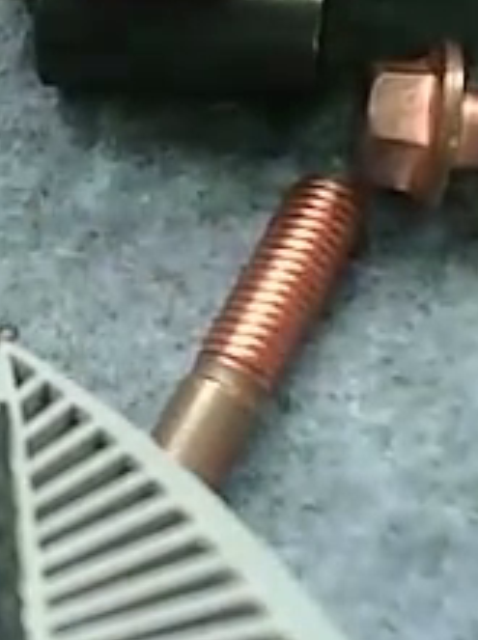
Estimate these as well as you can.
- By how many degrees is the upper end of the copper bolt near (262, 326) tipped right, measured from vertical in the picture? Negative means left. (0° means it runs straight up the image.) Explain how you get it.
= Ends: upper (342, 179); lower (184, 470)
Result: 29
